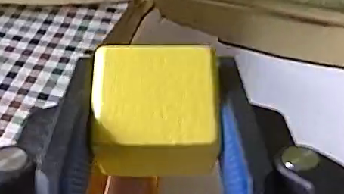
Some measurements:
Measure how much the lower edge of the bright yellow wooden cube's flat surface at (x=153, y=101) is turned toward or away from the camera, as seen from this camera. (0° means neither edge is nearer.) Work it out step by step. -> Normal (right, down, forward): (0.00, -0.35, -0.94)
Result: 20 degrees toward the camera
